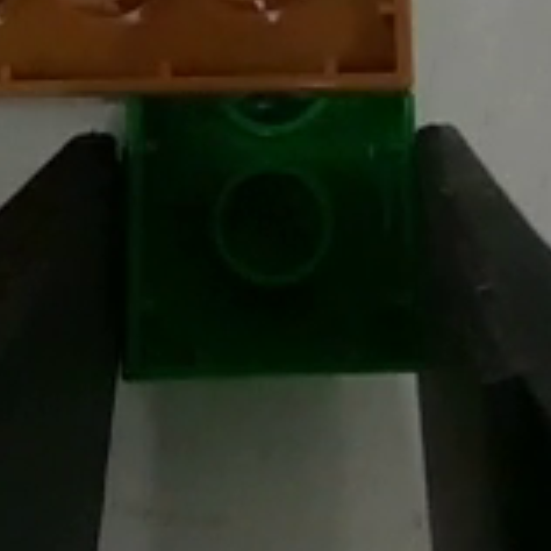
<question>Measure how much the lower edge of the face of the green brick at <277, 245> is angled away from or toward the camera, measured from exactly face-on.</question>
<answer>Toward by 2°.</answer>
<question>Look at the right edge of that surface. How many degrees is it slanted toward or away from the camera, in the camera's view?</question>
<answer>Away by 5°.</answer>
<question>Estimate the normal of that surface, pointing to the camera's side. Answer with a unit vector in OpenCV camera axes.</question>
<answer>(0.09, -0.02, -1.00)</answer>
